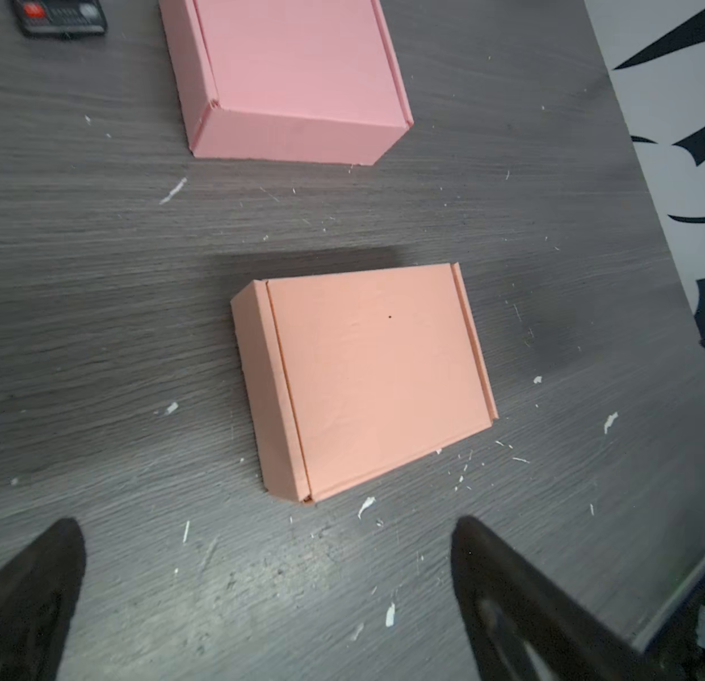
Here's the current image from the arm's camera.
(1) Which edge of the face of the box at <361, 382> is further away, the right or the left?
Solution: The right edge.
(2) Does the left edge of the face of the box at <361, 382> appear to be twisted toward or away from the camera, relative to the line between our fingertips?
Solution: Toward the camera.
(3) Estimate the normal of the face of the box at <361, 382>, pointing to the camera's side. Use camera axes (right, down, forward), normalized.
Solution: (0.61, -0.18, -0.77)
